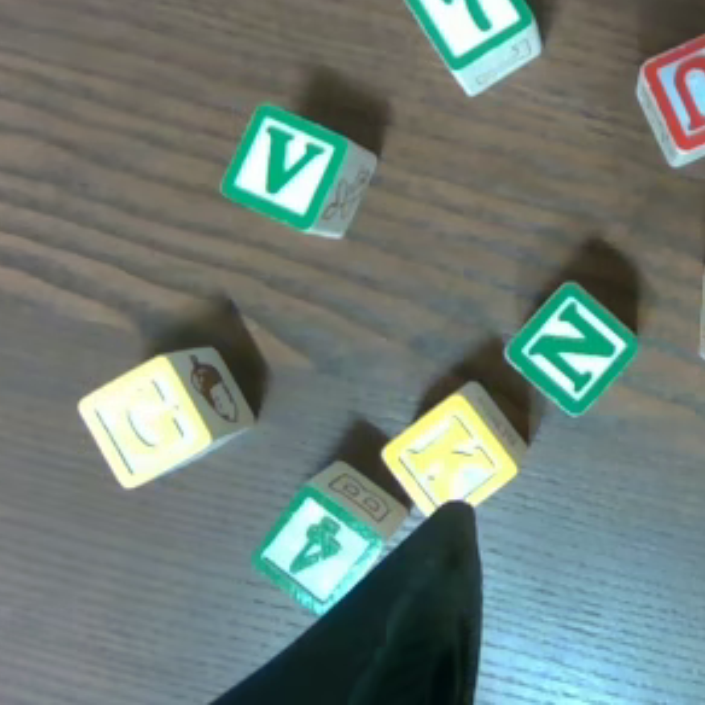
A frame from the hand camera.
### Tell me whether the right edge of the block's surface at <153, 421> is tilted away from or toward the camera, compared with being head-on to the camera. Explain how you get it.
Normal (right, down, forward): (-0.30, 0.07, -0.95)
Result: Toward

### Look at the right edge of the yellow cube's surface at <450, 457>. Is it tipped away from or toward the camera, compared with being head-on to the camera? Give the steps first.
Normal (right, down, forward): (-0.30, 0.08, -0.95)
Result: Toward

